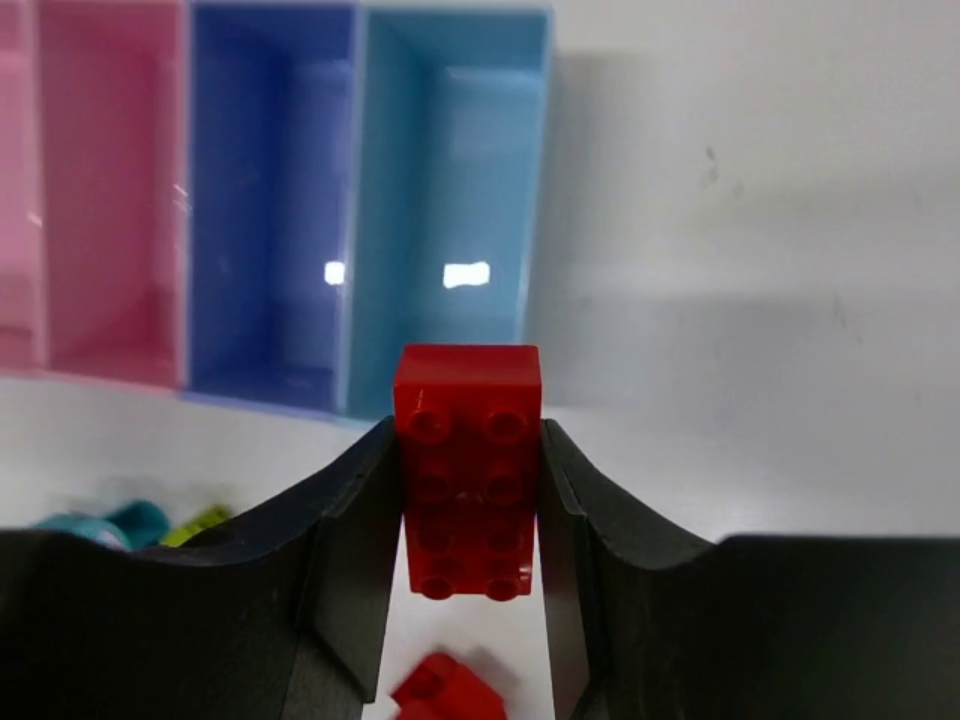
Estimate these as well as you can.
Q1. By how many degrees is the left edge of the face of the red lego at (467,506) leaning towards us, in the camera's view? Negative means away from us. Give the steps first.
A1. Normal (right, down, forward): x=-0.05, y=0.40, z=-0.91
Result: -5

